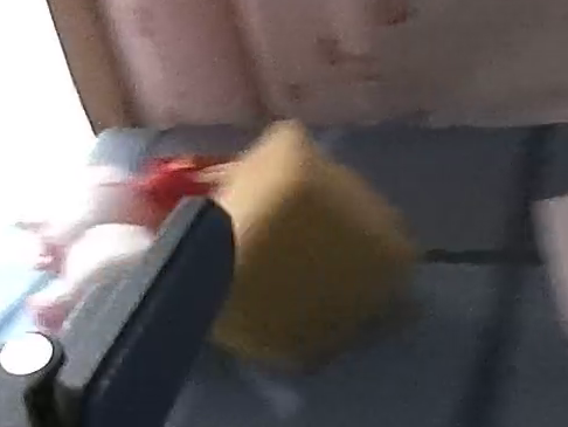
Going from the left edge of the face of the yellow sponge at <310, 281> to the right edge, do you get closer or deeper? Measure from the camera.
Deeper.
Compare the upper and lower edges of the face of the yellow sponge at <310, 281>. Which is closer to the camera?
Upper.
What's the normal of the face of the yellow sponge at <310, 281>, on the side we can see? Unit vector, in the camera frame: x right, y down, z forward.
(0.25, 0.51, -0.82)
